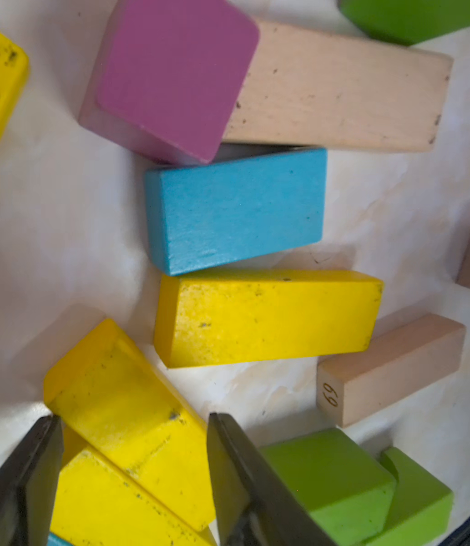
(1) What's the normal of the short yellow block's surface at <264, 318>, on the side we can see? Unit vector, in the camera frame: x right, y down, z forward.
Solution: (0.56, 0.29, -0.78)
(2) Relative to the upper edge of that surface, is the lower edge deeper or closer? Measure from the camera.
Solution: deeper
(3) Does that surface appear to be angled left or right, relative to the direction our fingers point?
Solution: right
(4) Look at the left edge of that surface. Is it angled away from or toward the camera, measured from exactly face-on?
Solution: toward the camera
